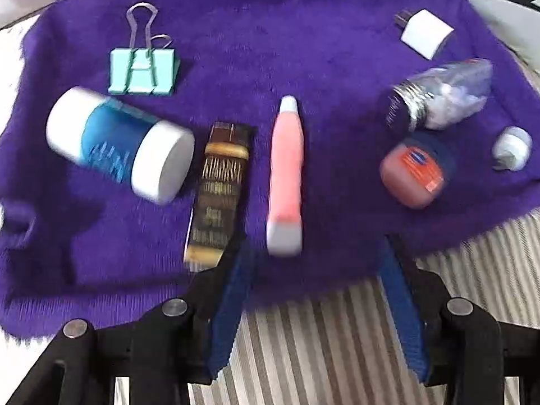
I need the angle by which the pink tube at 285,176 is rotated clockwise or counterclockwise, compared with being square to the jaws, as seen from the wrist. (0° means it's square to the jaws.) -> 0 deg
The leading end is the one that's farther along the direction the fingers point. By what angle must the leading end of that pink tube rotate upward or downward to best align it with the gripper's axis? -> turn it 46 deg down
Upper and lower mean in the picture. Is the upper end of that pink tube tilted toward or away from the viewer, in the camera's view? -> away
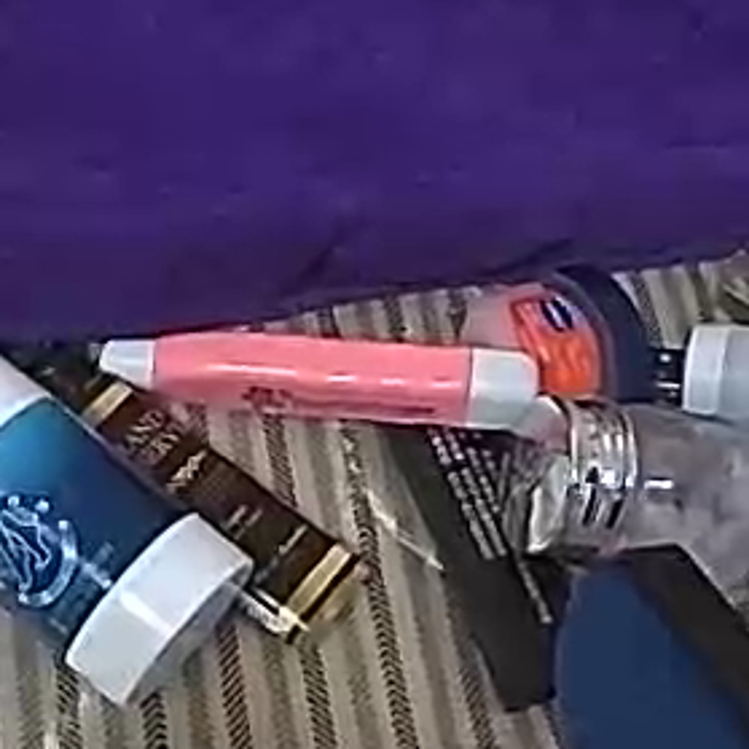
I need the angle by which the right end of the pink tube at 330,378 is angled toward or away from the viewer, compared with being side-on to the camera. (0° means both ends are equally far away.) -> 5 deg toward
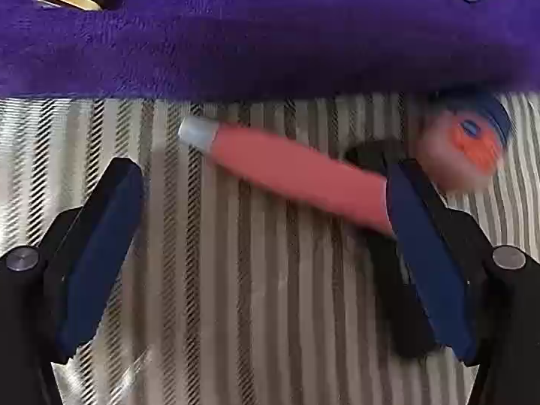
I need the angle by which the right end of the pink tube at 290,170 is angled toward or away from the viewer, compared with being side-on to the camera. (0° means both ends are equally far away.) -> 4 deg away
